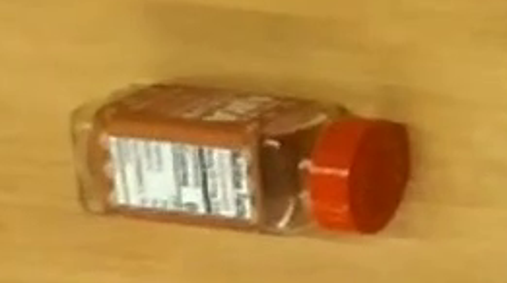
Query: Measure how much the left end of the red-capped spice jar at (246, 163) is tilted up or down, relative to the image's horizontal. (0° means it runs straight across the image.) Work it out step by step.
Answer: Ends: left (68, 144); right (407, 180)
Result: 6° up
